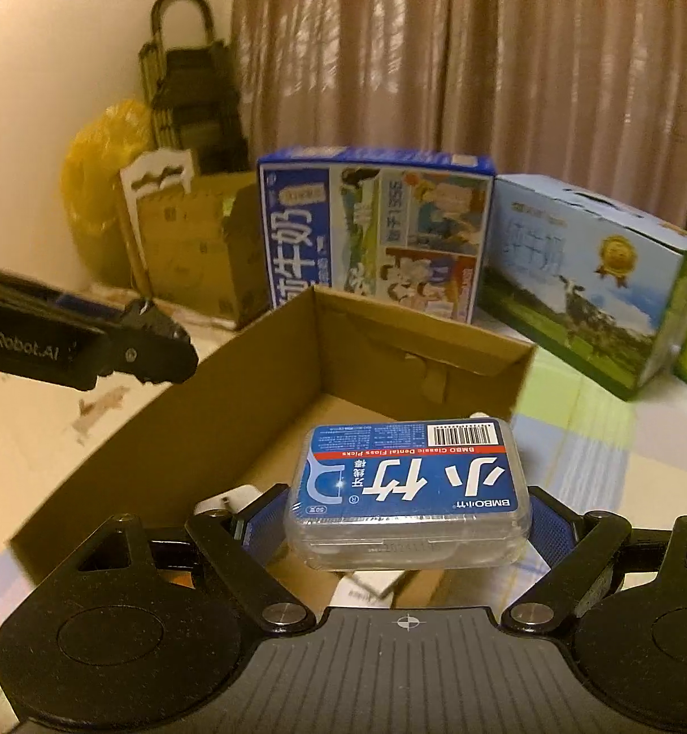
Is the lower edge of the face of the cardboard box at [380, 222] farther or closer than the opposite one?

Farther

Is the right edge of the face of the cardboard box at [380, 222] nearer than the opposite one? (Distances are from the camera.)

Yep

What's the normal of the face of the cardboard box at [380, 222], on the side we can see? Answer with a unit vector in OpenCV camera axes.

[-0.24, 0.60, -0.76]

